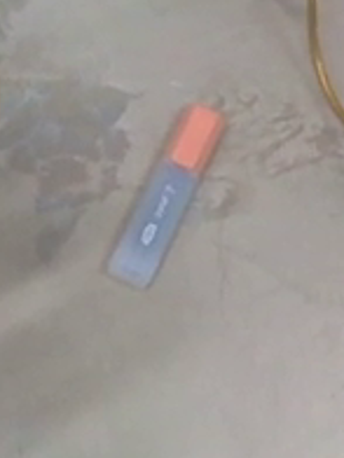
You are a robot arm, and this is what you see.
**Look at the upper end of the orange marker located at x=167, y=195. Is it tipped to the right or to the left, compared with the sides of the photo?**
Right

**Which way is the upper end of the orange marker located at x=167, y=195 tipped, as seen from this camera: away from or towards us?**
Away

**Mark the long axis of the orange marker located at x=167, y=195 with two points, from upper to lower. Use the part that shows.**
x=209, y=107 and x=126, y=282

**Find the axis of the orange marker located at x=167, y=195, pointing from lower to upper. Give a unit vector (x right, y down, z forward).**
x=0.40, y=-0.83, z=0.38

